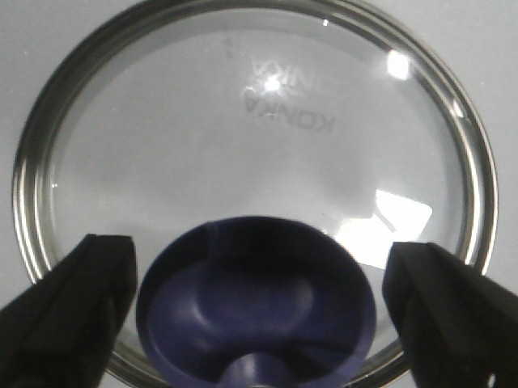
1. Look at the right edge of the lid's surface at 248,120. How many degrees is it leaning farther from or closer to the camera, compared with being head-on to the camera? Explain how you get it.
Normal (right, down, forward): x=0.01, y=0.32, z=-0.95
Result: closer by 1 degree
